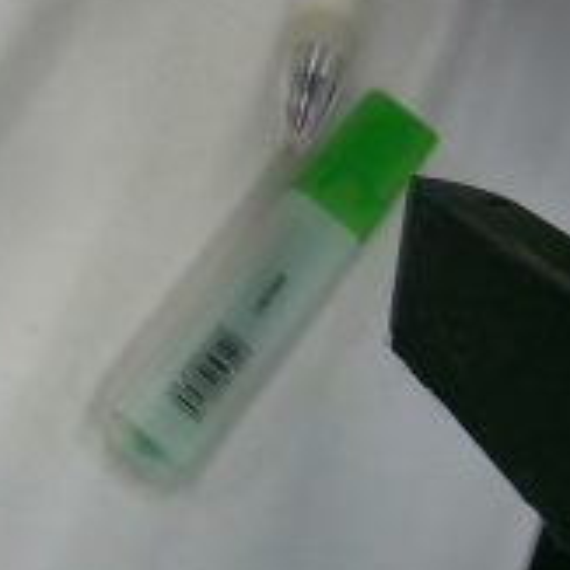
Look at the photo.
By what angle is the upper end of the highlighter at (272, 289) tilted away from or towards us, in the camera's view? Away by 17°
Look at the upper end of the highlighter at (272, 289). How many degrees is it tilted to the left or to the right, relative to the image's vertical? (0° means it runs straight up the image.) Right by 38°
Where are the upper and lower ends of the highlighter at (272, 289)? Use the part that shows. (410, 110) and (136, 465)
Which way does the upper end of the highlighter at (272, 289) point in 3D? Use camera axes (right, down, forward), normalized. x=0.58, y=-0.76, z=0.29
